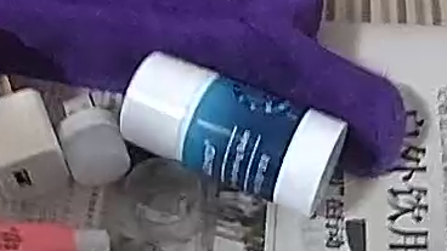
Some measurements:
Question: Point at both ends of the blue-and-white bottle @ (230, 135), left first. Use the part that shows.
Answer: (124, 88) and (337, 180)

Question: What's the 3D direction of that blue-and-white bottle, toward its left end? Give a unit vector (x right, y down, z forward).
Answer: (-0.89, -0.39, 0.23)

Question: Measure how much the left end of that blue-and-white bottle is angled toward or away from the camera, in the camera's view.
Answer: 13 deg away from the camera

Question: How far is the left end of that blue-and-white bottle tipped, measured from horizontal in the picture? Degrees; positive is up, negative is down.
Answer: 23

